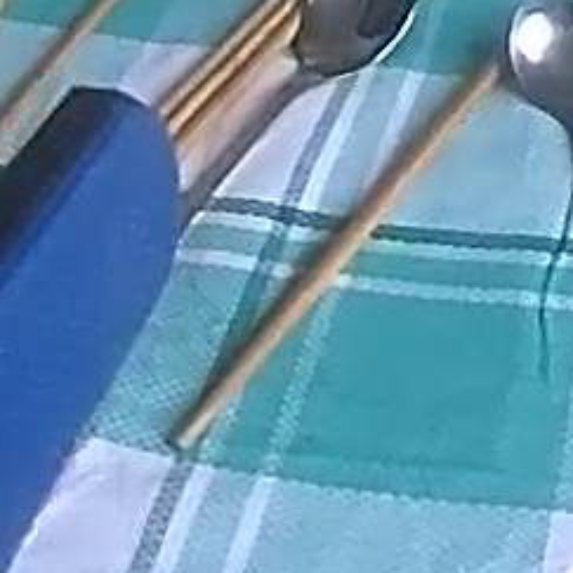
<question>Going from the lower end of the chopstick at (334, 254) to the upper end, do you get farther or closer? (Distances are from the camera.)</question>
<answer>Farther.</answer>
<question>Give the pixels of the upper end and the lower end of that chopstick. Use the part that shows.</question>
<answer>(496, 60) and (172, 445)</answer>
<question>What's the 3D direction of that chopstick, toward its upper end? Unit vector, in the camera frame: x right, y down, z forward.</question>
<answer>x=0.55, y=-0.65, z=0.52</answer>
